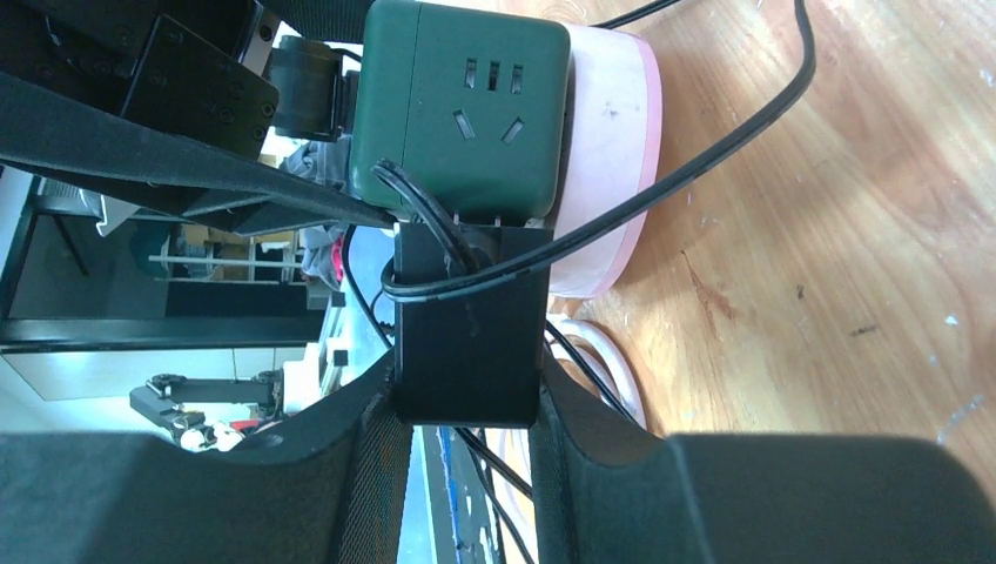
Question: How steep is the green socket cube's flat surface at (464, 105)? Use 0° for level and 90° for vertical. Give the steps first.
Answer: Normal (right, down, forward): [0.09, 0.03, -1.00]
Up: [-0.91, -0.03, -0.42]
Result: 70°

